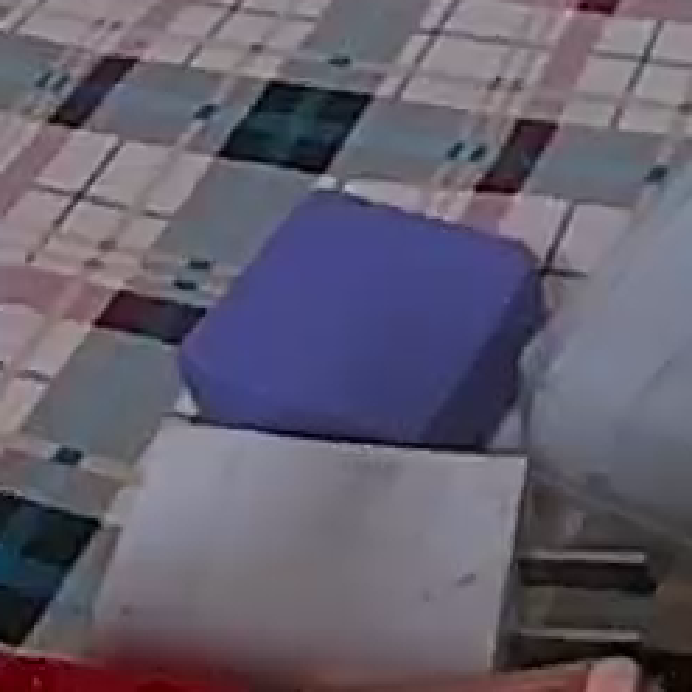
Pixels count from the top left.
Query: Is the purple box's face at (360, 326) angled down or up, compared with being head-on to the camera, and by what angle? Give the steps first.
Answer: Normal (right, down, forward): (-0.14, -0.67, -0.73)
Result: 43 degrees up
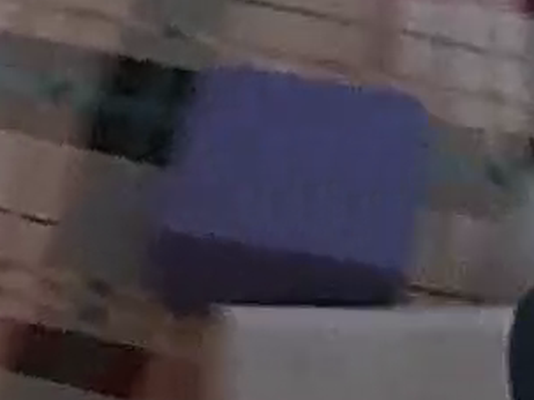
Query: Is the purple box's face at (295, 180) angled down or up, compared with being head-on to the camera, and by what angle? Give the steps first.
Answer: Normal (right, down, forward): (0.11, -0.63, -0.77)
Result: 40 degrees up
